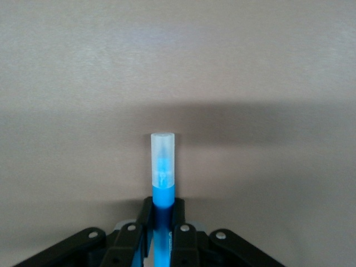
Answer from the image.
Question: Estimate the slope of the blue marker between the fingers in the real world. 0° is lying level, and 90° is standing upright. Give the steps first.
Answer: Ends: upper (164, 133); lower (161, 266)
Axis, lower to upper (right, down, forward): [0.04, -0.98, -0.19]
Up: [-0.02, 0.19, -0.98]
Result: 0°

